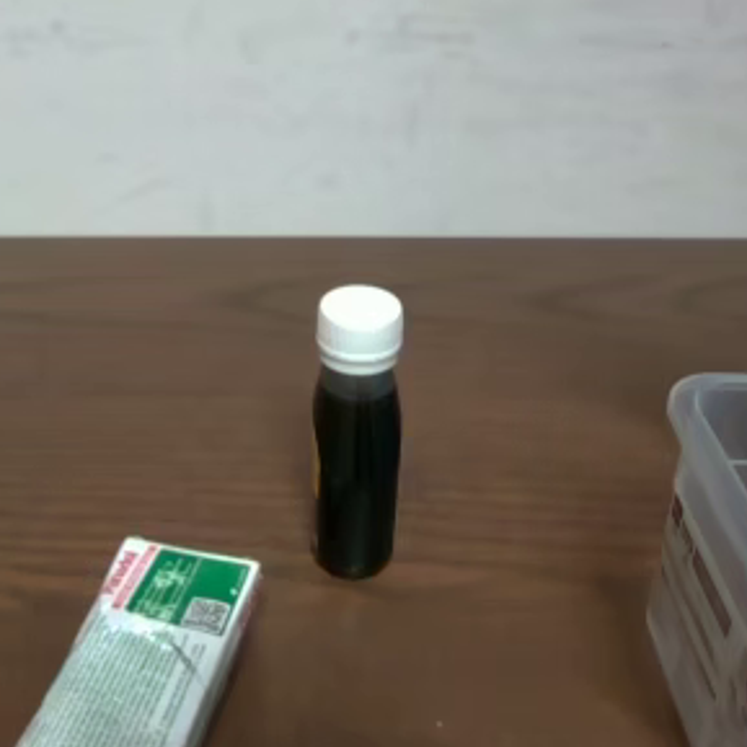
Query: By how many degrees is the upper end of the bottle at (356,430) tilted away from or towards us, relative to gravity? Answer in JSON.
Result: {"direction": "away", "degrees": 4}
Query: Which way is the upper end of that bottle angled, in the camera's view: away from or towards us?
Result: towards
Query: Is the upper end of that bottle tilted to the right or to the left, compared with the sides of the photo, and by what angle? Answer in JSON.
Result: {"direction": "none", "degrees": 0}
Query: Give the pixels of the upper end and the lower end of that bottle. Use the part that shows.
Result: (356,285) and (356,577)
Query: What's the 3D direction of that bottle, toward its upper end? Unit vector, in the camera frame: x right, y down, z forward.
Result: x=0.01, y=-0.88, z=-0.47
